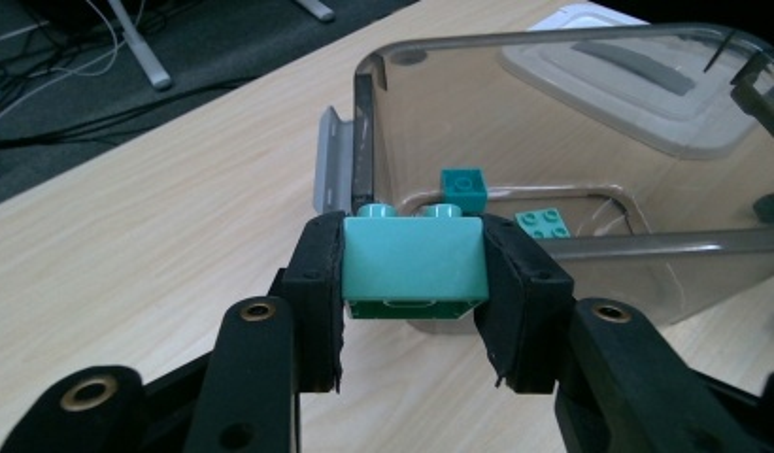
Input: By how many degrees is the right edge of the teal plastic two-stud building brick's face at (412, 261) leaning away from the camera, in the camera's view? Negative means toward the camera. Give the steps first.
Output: Normal (right, down, forward): (0.01, -0.32, -0.95)
Result: 4
